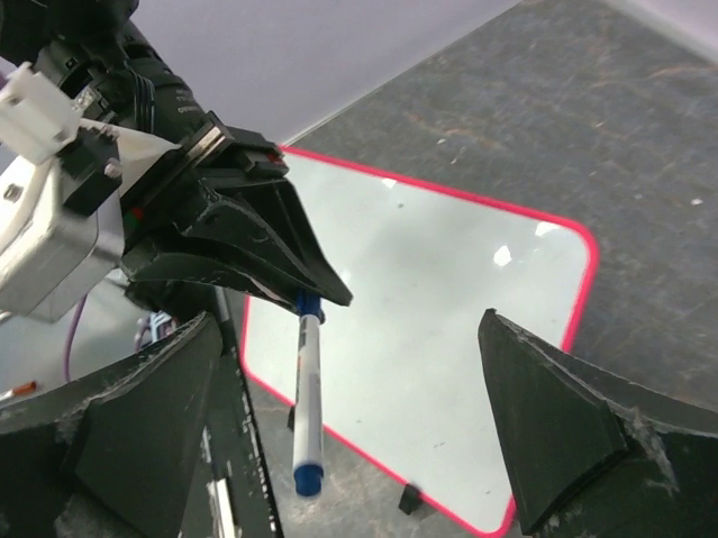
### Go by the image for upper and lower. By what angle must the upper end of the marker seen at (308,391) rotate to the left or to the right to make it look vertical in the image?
turn it 1° left

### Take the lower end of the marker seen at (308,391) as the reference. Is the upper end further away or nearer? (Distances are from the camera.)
further away

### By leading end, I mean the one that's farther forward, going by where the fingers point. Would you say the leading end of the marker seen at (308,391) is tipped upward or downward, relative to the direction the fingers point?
down

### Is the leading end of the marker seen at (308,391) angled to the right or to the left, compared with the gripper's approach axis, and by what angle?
5° left

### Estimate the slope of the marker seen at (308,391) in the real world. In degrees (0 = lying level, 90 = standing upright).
26°

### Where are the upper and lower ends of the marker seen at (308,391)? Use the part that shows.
(310,294) and (307,497)

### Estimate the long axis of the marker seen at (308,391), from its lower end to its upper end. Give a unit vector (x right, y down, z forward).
[-0.08, -0.45, 0.89]

